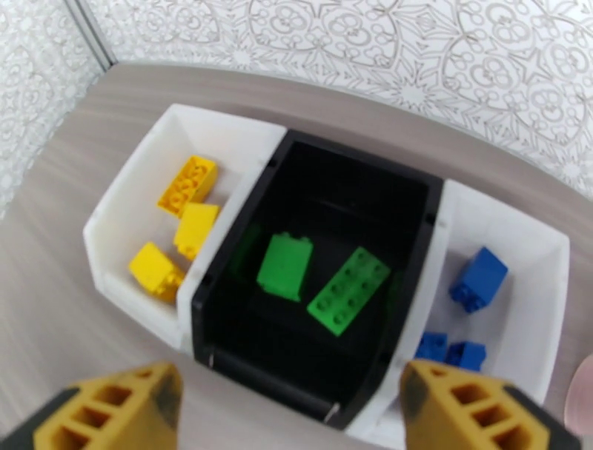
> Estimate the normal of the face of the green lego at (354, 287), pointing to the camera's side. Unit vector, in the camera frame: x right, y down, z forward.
x=-0.09, y=-0.37, z=-0.92
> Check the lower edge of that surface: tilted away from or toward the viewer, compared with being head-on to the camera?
Toward the viewer.
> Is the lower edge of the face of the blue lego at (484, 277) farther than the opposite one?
No.
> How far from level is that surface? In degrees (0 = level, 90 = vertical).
1°.
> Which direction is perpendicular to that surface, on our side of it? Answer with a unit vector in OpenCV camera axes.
x=-0.10, y=-0.41, z=-0.90
